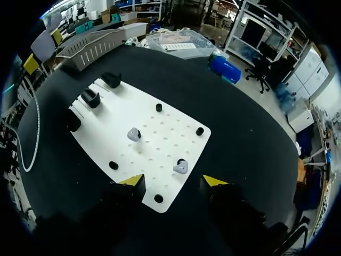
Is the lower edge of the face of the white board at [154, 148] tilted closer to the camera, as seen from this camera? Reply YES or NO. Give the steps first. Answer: Normal (right, down, forward): [0.08, -0.43, -0.90]
Result: YES
